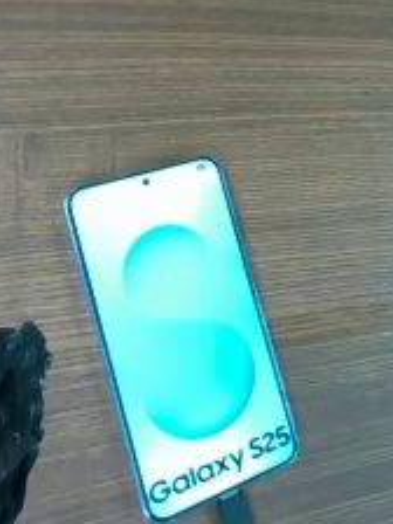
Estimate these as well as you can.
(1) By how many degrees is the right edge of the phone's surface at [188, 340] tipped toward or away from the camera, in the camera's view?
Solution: Away by 11 degrees.
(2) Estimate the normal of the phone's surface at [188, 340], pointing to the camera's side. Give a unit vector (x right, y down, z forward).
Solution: (0.20, -0.03, -0.98)
